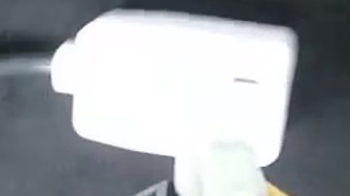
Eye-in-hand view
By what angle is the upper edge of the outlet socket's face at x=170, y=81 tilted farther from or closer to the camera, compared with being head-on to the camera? 5° closer to the camera
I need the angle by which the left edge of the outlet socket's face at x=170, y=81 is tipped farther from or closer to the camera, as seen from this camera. 9° farther from the camera
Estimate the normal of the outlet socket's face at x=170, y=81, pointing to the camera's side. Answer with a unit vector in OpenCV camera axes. [-0.15, 0.11, -0.98]
